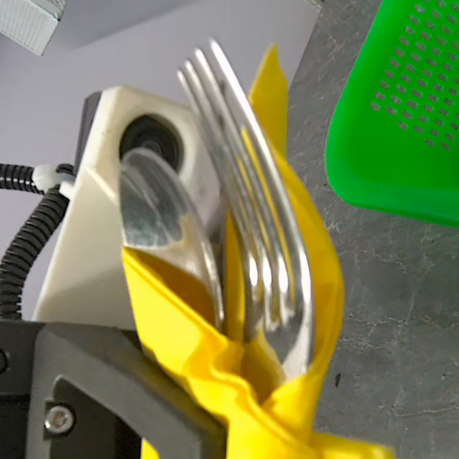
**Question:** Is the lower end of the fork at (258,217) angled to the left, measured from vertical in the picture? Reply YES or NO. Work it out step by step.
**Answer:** Ends: lower (299,378); upper (213,40)
Result: NO

